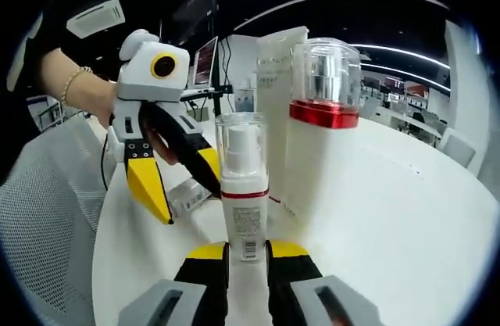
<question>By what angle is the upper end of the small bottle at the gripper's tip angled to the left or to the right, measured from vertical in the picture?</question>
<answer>to the left by 4 deg</answer>
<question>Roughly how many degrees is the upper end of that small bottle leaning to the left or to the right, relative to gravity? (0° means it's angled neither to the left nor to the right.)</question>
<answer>to the left by 1 deg</answer>
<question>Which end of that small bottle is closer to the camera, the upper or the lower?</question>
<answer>the upper end</answer>
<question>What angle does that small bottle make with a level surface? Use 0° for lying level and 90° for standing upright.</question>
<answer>82 deg</answer>
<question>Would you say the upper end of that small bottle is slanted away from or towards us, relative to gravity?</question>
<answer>away from us</answer>
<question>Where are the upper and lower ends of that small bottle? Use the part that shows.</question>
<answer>239,112 and 250,262</answer>
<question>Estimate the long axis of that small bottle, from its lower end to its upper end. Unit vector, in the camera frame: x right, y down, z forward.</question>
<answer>x=-0.06, y=-0.95, z=-0.32</answer>
